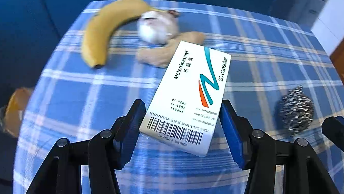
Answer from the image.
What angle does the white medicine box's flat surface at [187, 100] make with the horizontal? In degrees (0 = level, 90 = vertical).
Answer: 5 degrees
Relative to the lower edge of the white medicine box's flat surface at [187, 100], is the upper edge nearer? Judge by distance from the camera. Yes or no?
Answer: no
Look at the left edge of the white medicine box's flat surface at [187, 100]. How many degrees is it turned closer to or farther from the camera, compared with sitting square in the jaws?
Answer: closer by 2 degrees
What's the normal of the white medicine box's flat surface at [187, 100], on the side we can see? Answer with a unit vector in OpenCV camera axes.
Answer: (-0.02, -0.41, -0.91)
